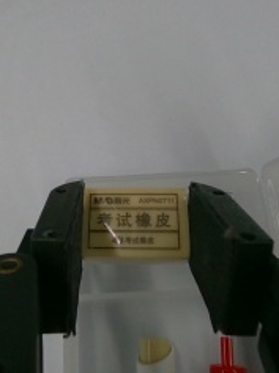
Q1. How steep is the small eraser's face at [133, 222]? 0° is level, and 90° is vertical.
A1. 3 deg

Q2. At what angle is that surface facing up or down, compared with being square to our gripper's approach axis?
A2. 39 deg up

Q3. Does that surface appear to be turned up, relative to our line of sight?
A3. Yes

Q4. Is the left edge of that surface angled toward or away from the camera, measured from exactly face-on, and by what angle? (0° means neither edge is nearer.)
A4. 0 deg

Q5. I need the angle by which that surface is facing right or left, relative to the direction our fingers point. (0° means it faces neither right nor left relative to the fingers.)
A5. 7 deg left

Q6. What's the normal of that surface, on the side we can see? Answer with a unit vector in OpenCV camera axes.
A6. x=0.02, y=-0.35, z=-0.94

